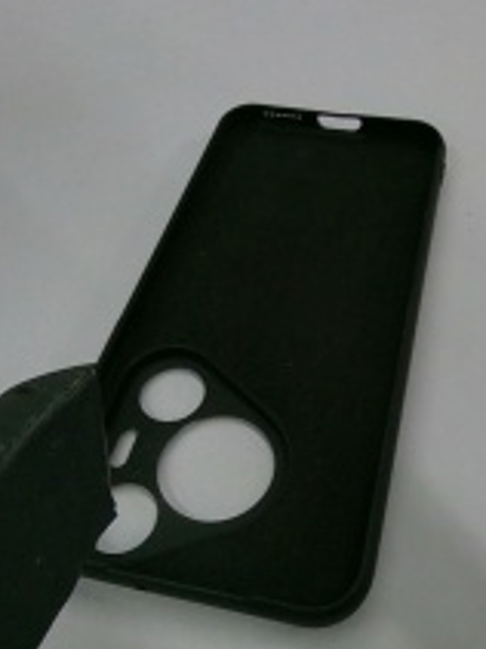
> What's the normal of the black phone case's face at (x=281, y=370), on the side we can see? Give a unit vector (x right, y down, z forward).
x=-0.14, y=-0.60, z=-0.79
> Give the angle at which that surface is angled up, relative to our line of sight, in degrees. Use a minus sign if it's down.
33
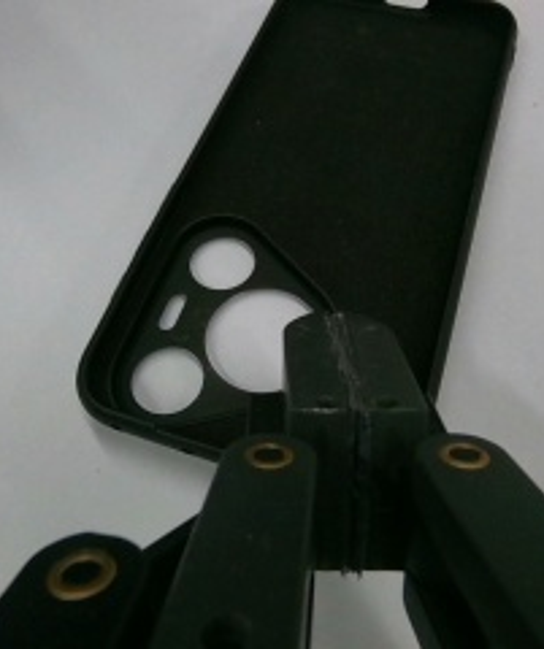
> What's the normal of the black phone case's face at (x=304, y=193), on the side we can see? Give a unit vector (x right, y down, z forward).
x=-0.06, y=-0.46, z=-0.89
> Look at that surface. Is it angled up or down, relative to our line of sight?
up
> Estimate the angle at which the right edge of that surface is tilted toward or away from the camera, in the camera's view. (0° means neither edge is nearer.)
1 degree toward the camera
